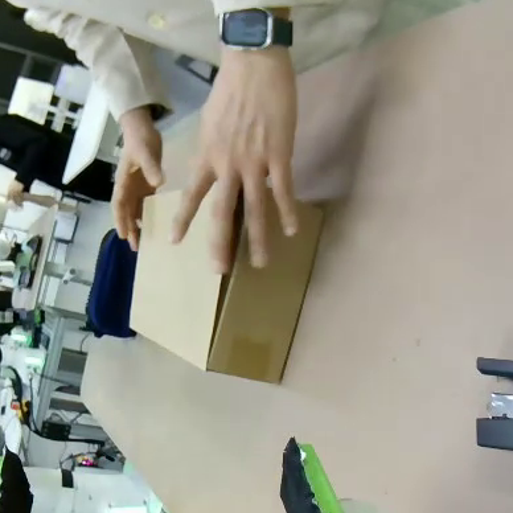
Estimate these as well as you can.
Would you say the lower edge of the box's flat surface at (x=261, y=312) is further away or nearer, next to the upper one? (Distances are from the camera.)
further away
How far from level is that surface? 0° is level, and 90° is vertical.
88 degrees
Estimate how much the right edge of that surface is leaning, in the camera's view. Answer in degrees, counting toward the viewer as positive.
-31
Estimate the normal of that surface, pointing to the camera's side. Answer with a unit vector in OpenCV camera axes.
(0.50, 0.07, -0.86)
